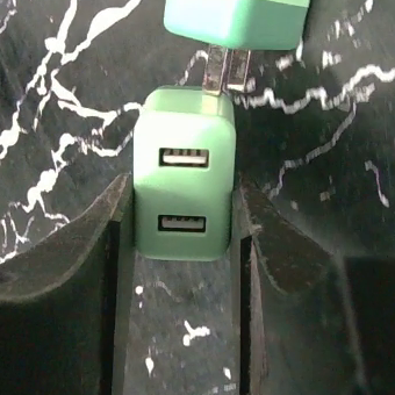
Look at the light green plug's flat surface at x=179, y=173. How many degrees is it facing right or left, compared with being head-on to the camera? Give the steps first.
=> Normal (right, down, forward): (-0.09, 0.27, -0.96)
Result: 7 degrees left
